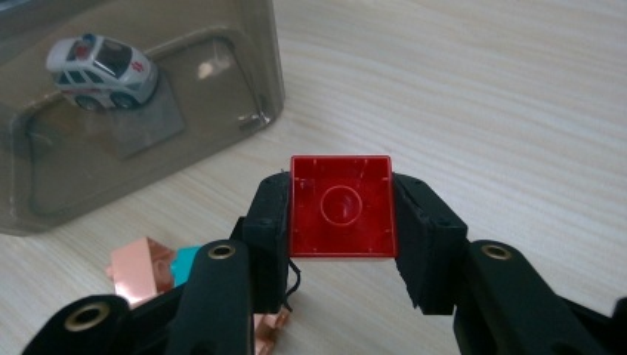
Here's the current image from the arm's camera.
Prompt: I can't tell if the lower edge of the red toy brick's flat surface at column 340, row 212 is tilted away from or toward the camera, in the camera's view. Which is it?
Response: toward

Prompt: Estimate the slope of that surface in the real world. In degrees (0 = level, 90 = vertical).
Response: 5°

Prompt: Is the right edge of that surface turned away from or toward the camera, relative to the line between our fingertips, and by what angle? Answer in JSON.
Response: {"direction": "toward", "degrees": 3}

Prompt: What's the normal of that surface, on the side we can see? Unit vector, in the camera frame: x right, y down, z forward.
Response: x=-0.05, y=-0.38, z=-0.92

